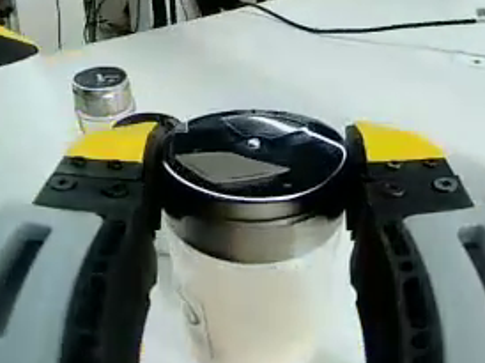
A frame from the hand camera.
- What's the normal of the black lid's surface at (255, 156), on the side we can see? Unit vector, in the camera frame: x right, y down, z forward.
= x=0.02, y=-0.70, z=-0.71
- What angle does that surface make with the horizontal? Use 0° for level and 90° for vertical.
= 5°.
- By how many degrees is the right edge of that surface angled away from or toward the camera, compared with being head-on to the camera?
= 3° away.
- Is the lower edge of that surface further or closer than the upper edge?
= Closer.
